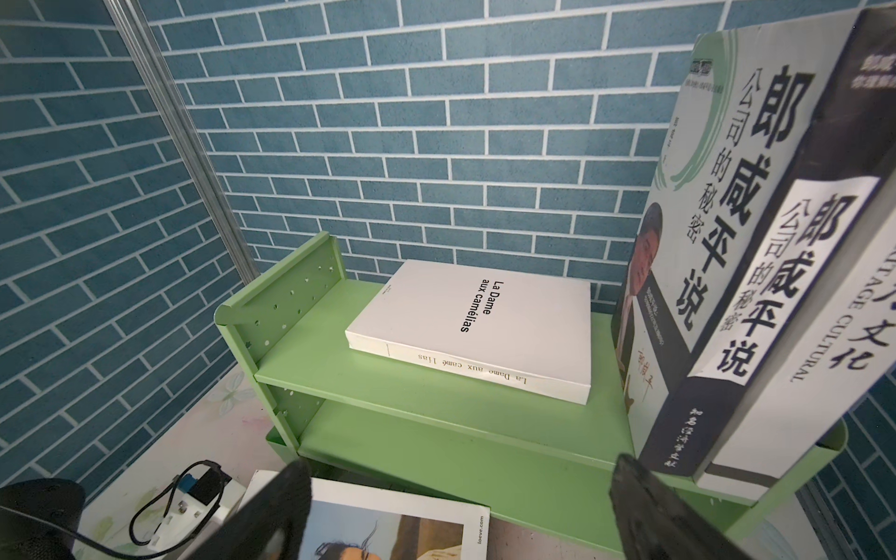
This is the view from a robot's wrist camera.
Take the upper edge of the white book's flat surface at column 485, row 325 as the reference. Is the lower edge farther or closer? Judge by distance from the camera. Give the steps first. Normal (right, down, forward): (-0.08, -0.83, -0.55)
Result: Closer
